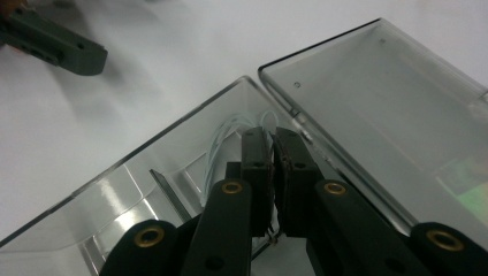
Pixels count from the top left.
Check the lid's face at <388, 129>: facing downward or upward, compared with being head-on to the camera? Upward
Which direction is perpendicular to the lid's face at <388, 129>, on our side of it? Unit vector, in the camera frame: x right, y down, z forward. (-0.03, -0.38, -0.92)
